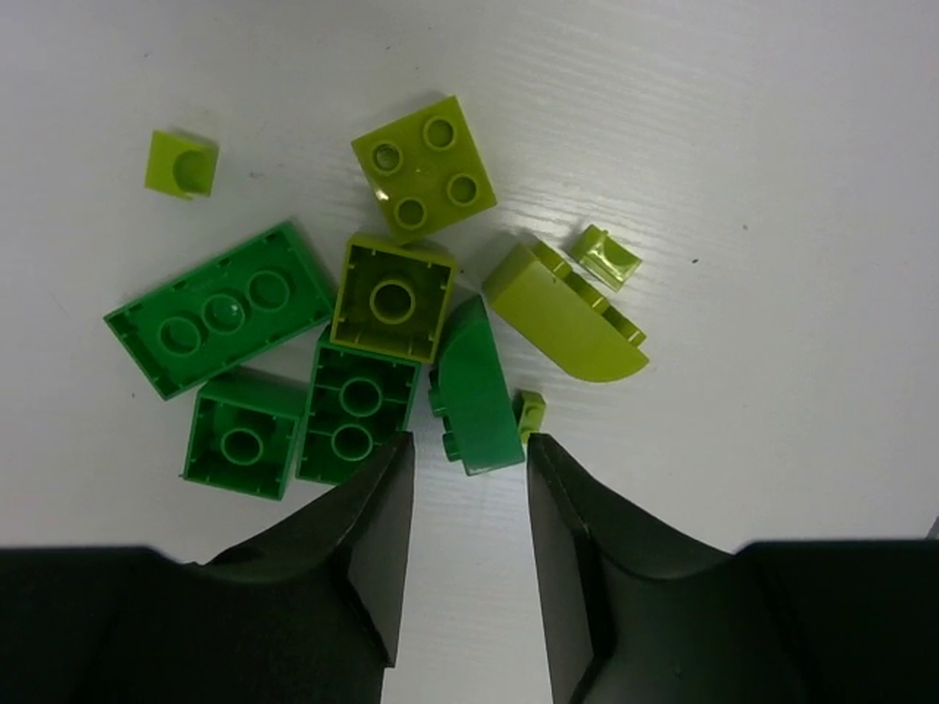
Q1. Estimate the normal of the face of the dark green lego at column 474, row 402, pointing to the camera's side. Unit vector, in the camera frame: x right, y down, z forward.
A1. [0.06, 0.31, -0.95]

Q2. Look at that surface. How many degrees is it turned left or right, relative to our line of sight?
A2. 4° right

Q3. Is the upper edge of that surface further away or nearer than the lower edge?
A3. nearer

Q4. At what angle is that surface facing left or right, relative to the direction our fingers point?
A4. 4° right

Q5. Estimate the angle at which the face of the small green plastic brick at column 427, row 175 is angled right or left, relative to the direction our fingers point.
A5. 1° left

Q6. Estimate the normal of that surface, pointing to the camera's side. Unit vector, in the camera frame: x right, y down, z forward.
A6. [-0.02, 0.32, -0.95]

